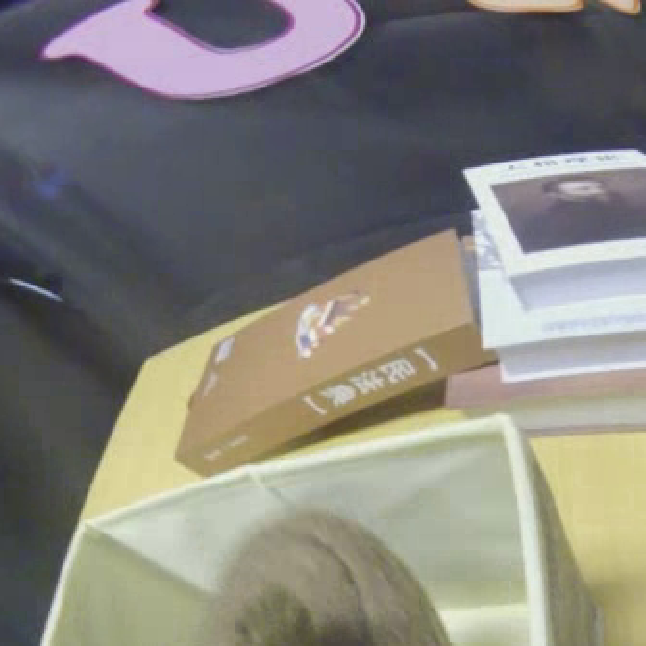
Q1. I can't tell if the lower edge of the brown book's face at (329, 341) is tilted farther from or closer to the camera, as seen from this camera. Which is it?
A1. closer

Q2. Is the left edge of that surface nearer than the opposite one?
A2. no

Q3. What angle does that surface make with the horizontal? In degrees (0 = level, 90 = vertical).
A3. 10°

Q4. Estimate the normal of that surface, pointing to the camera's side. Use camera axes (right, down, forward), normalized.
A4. x=-0.64, y=-0.67, z=-0.39

